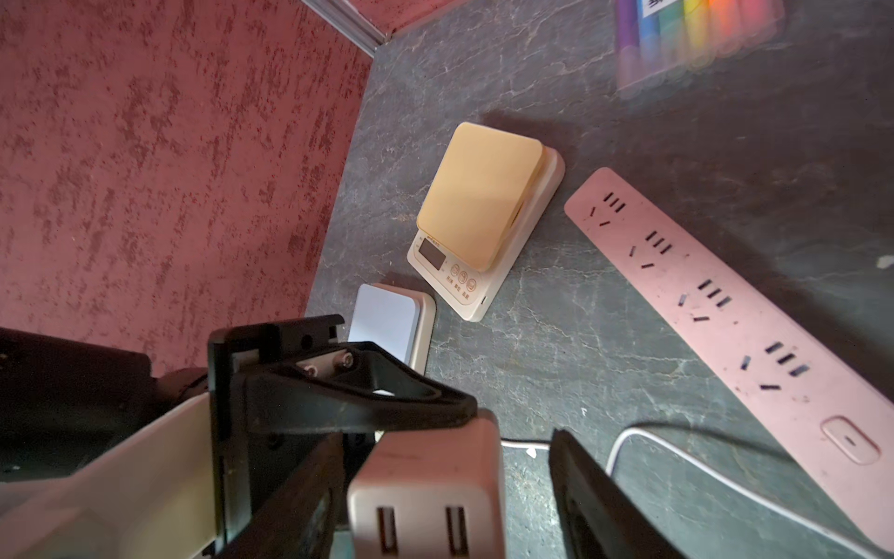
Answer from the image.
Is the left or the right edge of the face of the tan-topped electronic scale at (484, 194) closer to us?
Right.
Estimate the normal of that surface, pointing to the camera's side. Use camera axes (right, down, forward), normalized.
(-0.67, -0.15, -0.73)
